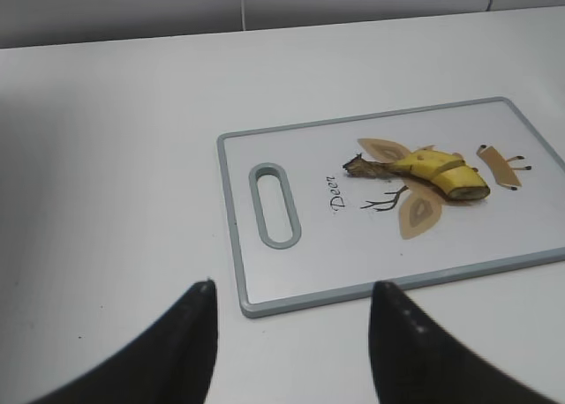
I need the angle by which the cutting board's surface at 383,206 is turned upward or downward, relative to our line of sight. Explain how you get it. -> Normal (right, down, forward): (0.00, -0.63, -0.77)
Result: Up by 40°
